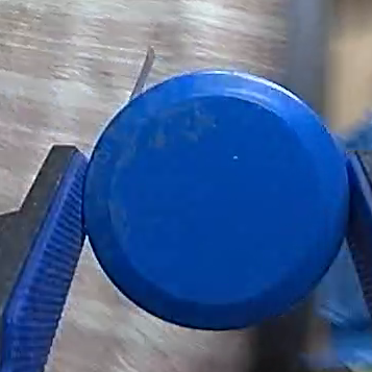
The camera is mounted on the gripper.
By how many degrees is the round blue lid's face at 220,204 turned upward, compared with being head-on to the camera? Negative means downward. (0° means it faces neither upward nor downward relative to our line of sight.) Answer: -1
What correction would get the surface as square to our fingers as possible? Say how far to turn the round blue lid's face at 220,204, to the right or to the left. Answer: turn it 4° right
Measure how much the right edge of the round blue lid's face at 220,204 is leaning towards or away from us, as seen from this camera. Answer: 3° towards
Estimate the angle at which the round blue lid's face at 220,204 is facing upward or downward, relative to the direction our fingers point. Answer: 32° up
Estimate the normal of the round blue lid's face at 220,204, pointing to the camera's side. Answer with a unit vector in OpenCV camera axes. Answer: [-0.10, 0.00, -0.99]
